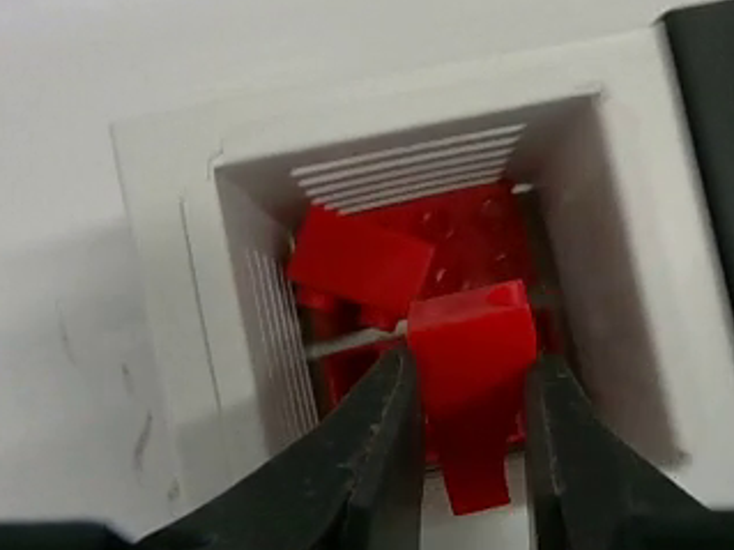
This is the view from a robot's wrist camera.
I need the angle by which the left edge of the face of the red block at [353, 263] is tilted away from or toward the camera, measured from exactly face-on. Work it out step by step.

Normal (right, down, forward): x=-0.02, y=-0.03, z=-1.00
Result: Away from the camera by 2°

